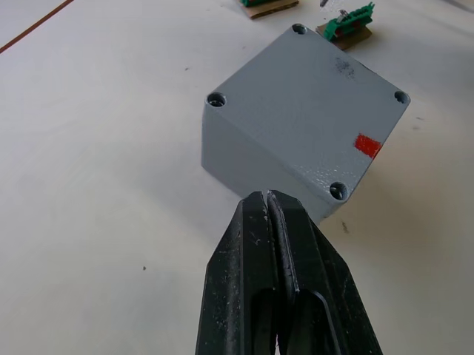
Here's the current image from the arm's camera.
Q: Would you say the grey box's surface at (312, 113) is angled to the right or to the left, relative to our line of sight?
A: right
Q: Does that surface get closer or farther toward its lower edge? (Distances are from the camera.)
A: closer
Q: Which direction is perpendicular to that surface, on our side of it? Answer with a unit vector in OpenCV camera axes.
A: (0.17, -0.41, -0.89)
